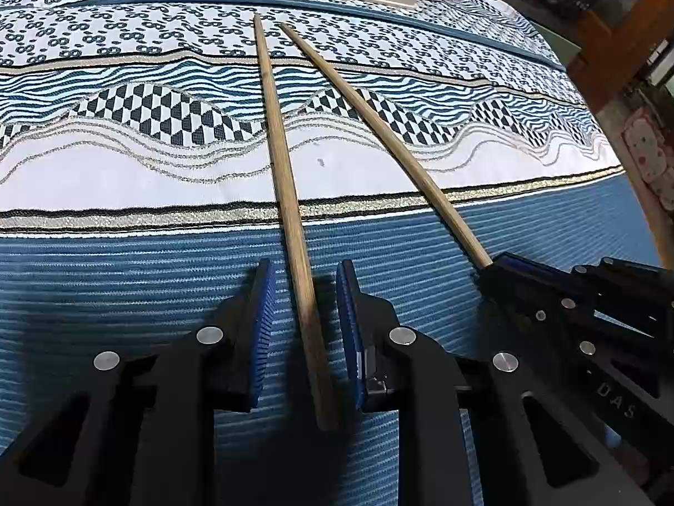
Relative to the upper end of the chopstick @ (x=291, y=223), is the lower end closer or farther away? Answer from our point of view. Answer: closer
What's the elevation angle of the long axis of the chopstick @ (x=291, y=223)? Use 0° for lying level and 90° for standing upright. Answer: 1 degree
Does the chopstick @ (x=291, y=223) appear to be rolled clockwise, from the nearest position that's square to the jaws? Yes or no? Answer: no
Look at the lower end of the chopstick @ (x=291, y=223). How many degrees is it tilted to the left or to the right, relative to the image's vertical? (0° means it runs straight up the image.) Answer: right by 10 degrees
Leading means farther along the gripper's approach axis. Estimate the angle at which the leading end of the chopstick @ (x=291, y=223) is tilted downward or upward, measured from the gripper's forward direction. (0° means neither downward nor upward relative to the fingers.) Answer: up by 45 degrees
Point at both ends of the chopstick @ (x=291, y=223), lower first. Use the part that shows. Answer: (x=330, y=430) and (x=257, y=13)
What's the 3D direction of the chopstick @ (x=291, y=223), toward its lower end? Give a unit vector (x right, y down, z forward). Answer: x=0.21, y=0.93, z=-0.29
